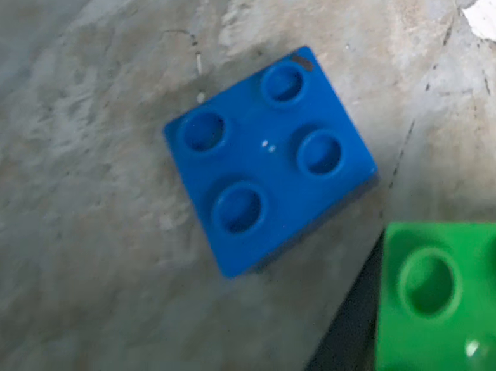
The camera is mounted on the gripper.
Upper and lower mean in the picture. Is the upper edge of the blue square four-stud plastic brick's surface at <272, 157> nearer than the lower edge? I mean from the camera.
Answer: No
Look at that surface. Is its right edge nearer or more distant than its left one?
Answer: Nearer
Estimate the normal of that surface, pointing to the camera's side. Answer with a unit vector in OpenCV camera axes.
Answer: (-0.28, -0.13, -0.95)
